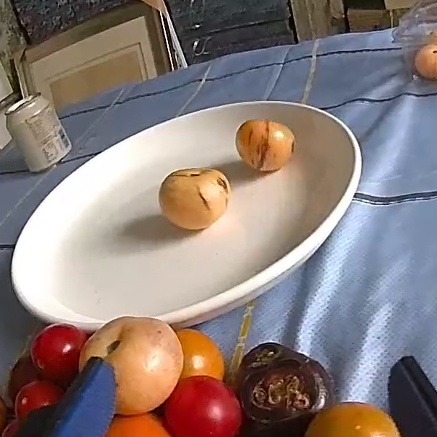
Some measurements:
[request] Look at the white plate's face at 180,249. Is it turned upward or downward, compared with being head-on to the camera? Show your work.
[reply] Normal (right, down, forward): x=-0.30, y=-0.78, z=-0.55
Result: up
